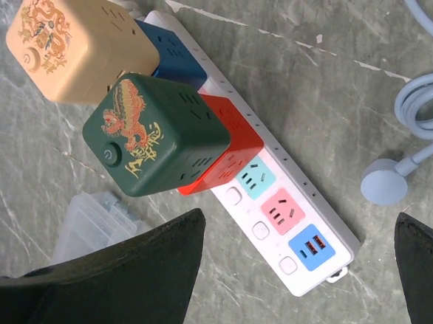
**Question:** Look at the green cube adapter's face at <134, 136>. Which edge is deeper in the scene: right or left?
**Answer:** Left

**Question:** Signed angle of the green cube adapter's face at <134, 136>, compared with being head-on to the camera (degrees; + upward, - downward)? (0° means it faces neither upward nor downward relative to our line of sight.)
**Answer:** -2

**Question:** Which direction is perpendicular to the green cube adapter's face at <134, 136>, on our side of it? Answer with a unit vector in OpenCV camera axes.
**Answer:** [-0.53, 0.08, -0.84]

